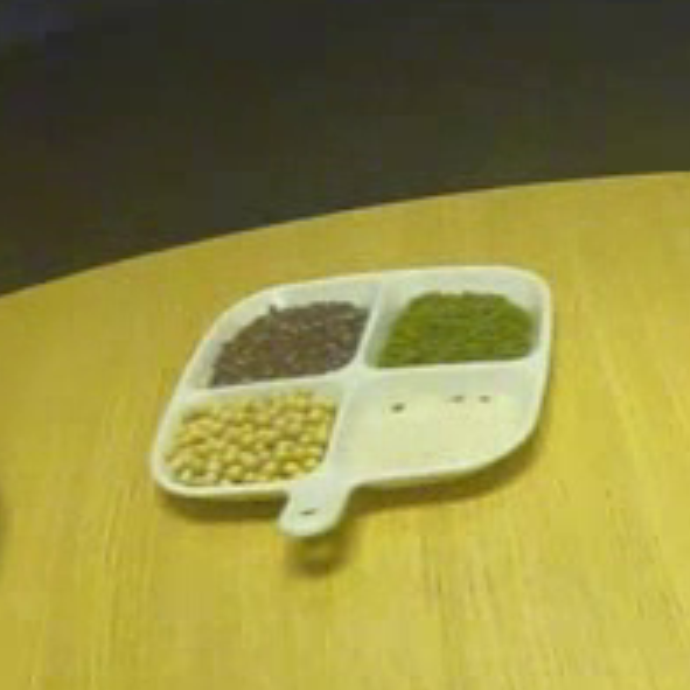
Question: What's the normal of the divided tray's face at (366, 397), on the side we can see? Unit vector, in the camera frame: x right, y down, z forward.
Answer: (-0.09, -0.83, -0.56)

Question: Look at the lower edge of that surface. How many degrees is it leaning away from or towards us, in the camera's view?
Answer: 53 degrees towards us

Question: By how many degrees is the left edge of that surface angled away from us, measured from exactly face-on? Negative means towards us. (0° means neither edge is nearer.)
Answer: 8

